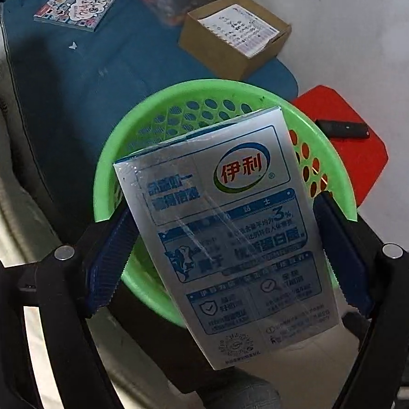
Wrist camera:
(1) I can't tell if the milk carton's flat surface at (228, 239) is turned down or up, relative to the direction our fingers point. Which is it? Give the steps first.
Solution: Normal (right, down, forward): x=0.06, y=0.23, z=-0.97
Fingers: x=0.06, y=-0.53, z=0.85
Result: up
